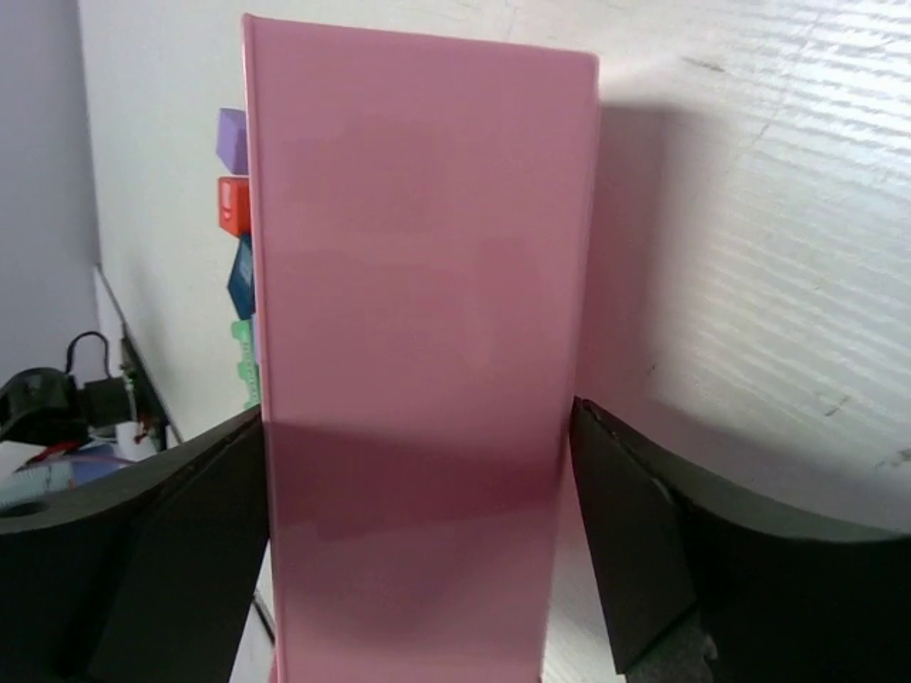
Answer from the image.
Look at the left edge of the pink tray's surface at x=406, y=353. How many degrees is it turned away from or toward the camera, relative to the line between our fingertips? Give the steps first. Normal (right, down, forward): [0.11, 0.24, -0.97]
Line between the fingertips: [1.00, 0.01, 0.00]
Result: 6° toward the camera
